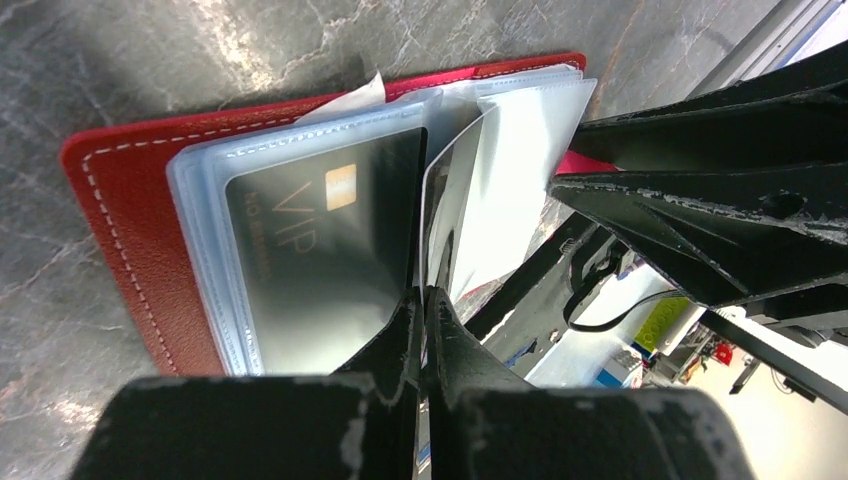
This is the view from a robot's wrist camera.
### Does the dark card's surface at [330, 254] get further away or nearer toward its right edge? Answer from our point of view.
Further away.

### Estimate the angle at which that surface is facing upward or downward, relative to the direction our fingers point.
9 deg up.

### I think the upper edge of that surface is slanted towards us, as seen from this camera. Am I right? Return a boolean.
True

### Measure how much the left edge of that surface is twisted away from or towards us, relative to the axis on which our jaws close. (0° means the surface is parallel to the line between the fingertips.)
42 deg towards.

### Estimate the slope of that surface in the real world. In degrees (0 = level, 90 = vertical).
3 deg.

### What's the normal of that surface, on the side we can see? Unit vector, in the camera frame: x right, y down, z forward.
(0.67, 0.48, -0.57)

